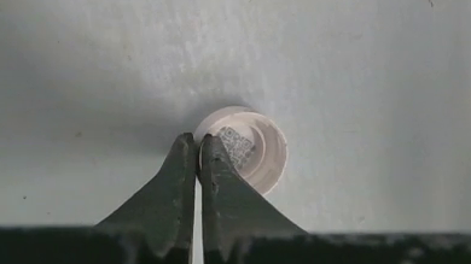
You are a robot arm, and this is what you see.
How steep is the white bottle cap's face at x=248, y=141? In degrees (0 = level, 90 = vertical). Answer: 5°.
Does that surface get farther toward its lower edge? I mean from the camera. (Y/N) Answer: Y
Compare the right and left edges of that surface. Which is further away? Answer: The right edge.
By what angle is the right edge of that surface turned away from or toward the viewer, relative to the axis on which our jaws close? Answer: Away from the viewer by 17°.
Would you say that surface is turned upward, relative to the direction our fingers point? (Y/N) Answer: Y
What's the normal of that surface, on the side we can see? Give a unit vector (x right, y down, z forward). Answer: x=0.35, y=0.35, z=-0.87
